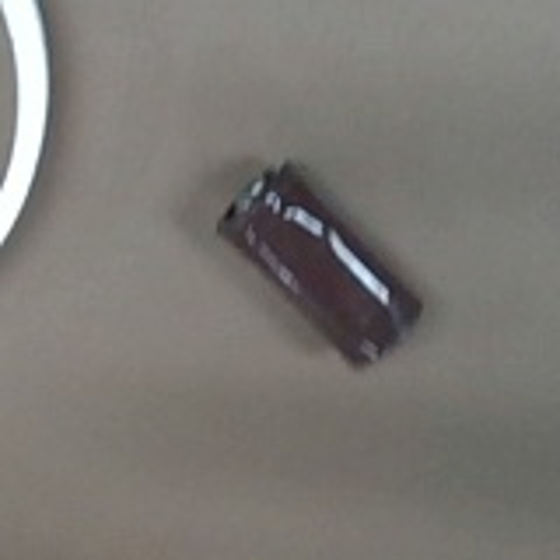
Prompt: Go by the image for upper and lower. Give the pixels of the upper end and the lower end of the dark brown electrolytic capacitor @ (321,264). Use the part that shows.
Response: (248,188) and (395,342)

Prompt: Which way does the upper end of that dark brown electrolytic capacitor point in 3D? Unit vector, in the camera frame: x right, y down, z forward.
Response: (-0.68, -0.71, -0.20)

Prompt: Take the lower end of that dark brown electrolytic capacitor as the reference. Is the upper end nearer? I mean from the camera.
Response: Yes

